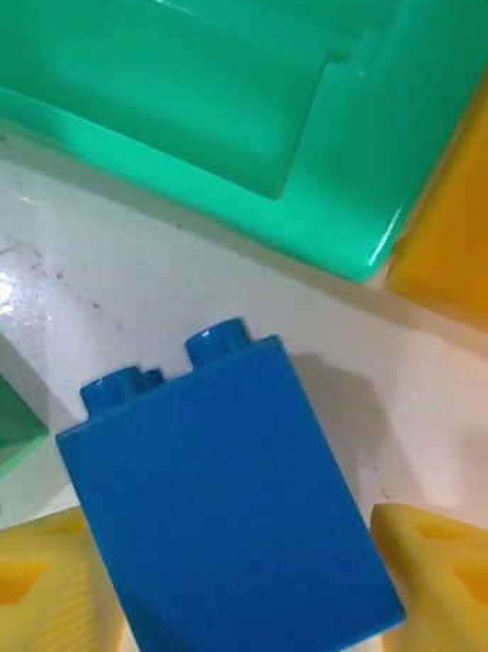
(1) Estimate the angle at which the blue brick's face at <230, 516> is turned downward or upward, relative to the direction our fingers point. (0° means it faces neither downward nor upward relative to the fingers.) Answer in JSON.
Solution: {"direction": "up", "degrees": 30}
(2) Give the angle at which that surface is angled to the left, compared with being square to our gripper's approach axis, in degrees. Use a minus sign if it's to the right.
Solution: 0
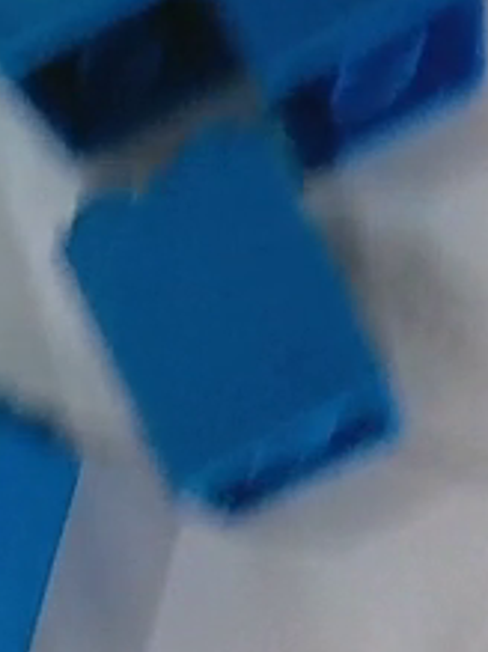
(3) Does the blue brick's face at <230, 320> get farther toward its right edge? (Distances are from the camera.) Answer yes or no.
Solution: no
